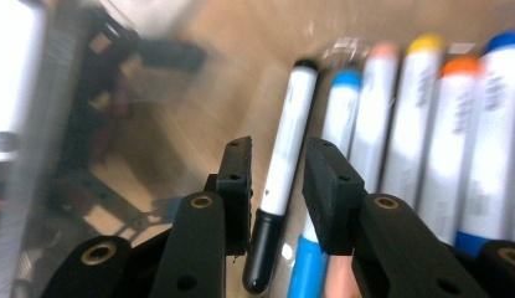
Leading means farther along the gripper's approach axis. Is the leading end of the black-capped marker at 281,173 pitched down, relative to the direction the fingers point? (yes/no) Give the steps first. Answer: Ends: upper 307,60; lower 254,294
Axis, lower to upper (right, down, forward): [0.22, -0.97, 0.02]
Fingers: [-0.03, -0.31, 0.95]
Result: no
